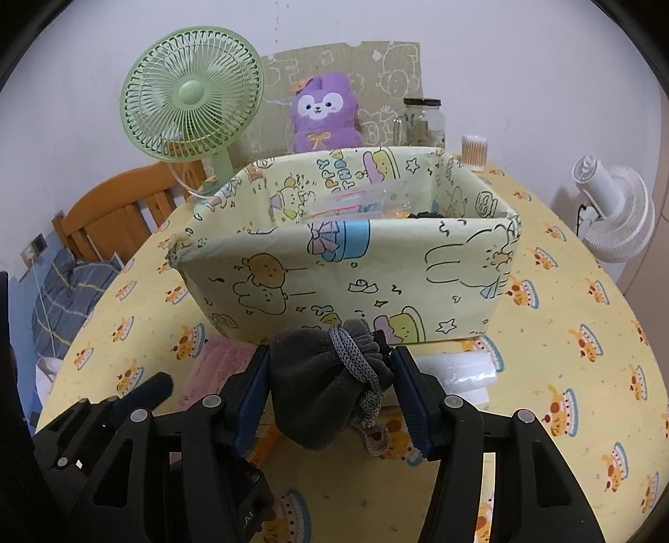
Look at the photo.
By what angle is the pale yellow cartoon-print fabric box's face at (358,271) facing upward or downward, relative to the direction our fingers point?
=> 28 degrees downward
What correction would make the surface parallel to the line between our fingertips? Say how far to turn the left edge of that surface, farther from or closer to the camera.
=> turn it 2 degrees closer to the camera
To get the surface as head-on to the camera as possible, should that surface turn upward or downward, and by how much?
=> turn it 40 degrees upward
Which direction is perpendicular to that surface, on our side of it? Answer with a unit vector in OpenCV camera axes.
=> x=-0.03, y=0.64, z=-0.77
